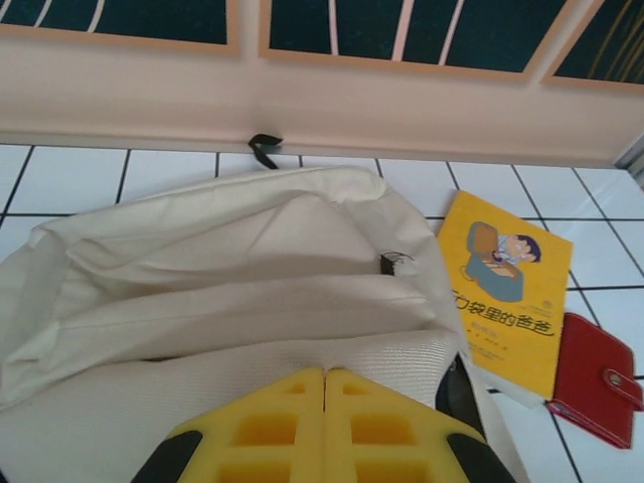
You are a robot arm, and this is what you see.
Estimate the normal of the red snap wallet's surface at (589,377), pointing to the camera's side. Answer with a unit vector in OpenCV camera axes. x=0.21, y=-0.54, z=-0.81
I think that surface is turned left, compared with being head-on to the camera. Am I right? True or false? False
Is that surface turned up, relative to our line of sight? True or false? True
